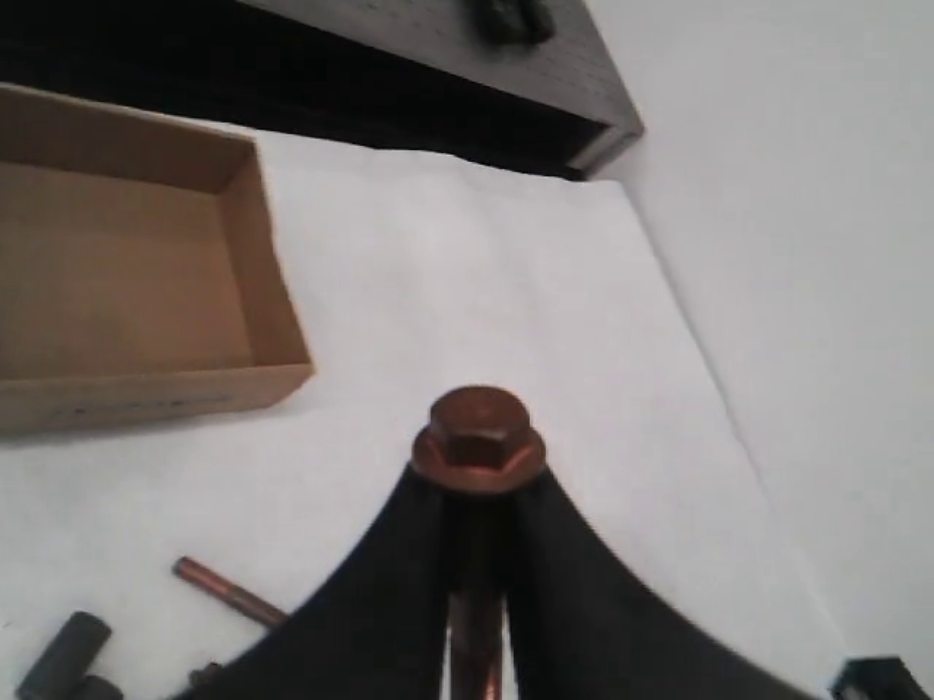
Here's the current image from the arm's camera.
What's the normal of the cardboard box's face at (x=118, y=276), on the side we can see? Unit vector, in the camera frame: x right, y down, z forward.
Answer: (0.63, -0.40, -0.66)
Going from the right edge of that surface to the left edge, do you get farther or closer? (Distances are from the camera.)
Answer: closer
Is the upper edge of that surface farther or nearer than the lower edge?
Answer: farther
